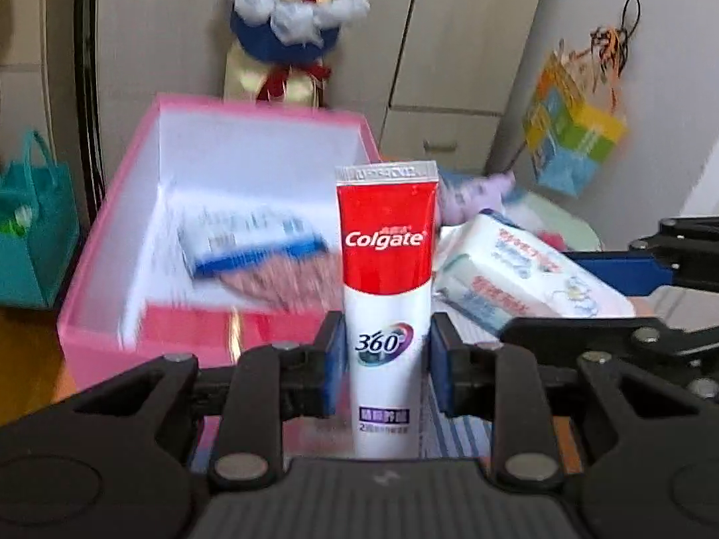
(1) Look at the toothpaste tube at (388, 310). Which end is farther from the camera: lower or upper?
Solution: The lower end
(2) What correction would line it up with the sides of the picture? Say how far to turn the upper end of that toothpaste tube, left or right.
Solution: 0 degrees
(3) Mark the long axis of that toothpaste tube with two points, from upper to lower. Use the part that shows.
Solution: (388, 161) and (388, 459)
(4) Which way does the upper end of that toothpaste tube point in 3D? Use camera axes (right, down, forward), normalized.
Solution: [0.00, -0.99, -0.11]
